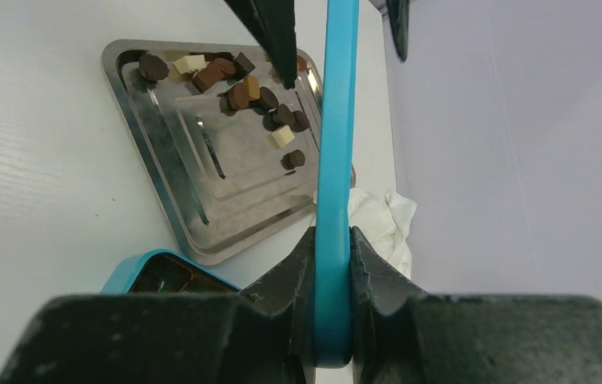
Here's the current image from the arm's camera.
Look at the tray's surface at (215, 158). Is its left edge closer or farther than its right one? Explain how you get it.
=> Normal (right, down, forward): x=0.69, y=-0.22, z=-0.69
Result: closer
